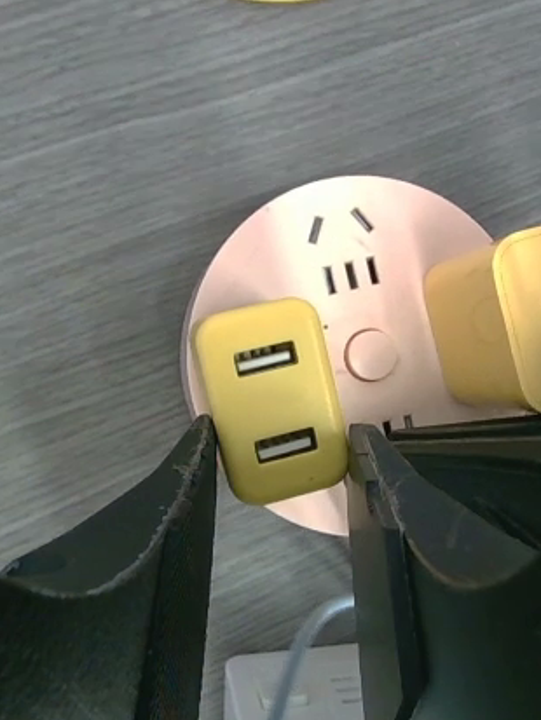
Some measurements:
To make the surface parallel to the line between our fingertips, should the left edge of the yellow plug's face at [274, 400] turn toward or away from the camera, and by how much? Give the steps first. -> Normal (right, down, forward): [0.12, -0.03, -0.99]
Line between the fingertips: [1.00, 0.00, -0.04]
Result: Turn it away from the camera by 9 degrees.
